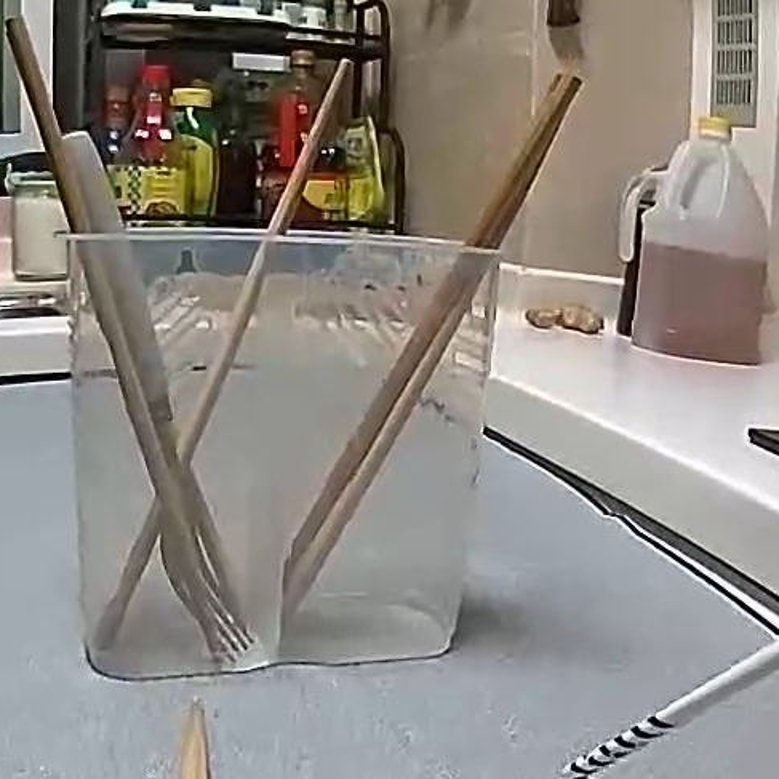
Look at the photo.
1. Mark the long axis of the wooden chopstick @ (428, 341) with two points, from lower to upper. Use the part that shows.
(276, 608) and (575, 76)
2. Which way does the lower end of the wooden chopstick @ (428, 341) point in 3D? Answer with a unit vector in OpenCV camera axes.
x=-0.49, y=0.87, z=0.00
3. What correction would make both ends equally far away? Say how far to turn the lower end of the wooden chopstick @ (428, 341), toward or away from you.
Turn it away from me by 4 degrees.
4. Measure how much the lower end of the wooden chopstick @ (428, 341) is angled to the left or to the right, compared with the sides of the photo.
Left by 29 degrees.
